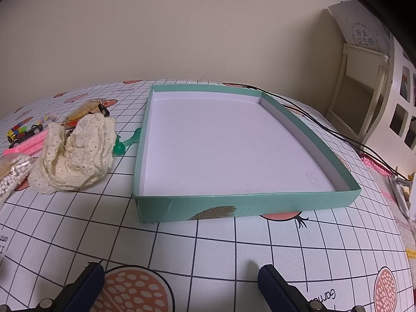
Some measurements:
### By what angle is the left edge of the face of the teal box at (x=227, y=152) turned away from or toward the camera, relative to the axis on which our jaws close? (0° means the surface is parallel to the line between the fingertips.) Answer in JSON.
{"direction": "none", "degrees": 0}

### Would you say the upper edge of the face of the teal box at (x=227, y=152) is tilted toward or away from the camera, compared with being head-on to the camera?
Away

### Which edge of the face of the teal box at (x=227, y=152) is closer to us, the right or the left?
Left

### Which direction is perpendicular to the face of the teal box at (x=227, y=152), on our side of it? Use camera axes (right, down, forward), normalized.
[0.11, -0.81, -0.58]

